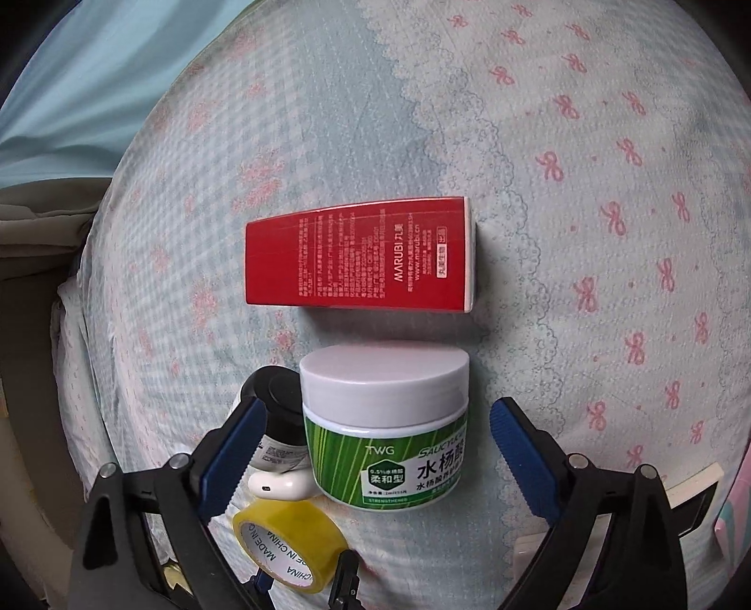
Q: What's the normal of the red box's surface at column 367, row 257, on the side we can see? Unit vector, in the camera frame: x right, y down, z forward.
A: x=-0.38, y=0.09, z=-0.92
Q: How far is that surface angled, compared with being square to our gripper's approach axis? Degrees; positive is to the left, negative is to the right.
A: 22
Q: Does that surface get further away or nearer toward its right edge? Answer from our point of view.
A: Nearer
